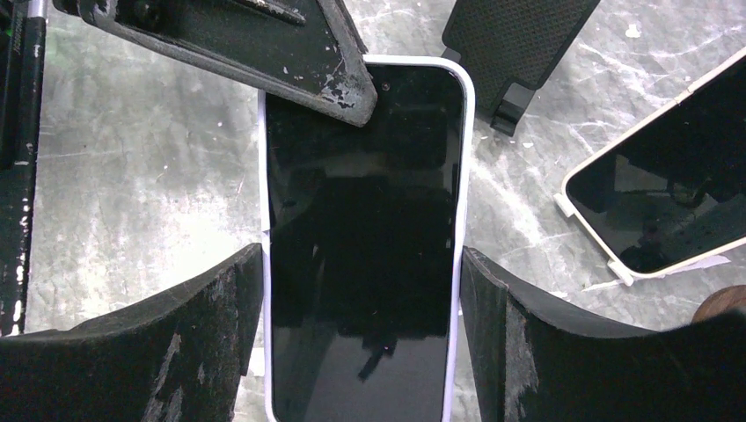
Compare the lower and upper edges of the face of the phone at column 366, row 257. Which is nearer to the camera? upper
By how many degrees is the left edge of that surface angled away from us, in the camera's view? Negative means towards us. 3
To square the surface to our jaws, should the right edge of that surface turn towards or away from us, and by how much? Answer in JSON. {"turn": "away", "degrees": 1}
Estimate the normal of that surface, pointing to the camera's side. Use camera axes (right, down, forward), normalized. x=-0.04, y=0.12, z=-0.99
